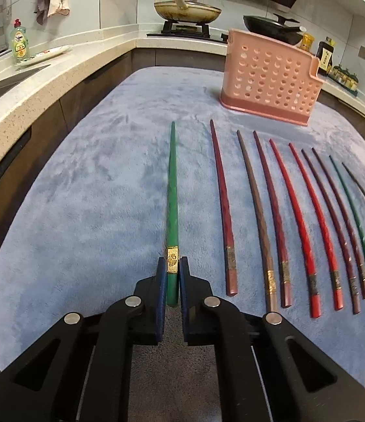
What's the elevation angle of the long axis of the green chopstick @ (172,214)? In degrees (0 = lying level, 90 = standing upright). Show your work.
Ends: upper (172,121); lower (172,305)
Axis, lower to upper (right, down, forward): x=-0.03, y=-0.77, z=0.64
Up: x=0.08, y=-0.57, z=-0.82
Result: 5 deg
